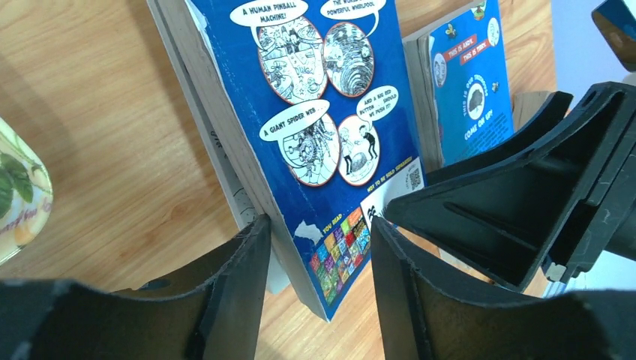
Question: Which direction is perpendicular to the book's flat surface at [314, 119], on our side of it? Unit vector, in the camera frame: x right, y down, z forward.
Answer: (0.70, -0.01, -0.71)

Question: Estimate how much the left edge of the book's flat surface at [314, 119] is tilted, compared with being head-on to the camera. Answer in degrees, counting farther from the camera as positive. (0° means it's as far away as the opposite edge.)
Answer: -44

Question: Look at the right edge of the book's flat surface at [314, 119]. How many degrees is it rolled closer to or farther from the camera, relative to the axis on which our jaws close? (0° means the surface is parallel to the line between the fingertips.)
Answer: 45° farther from the camera

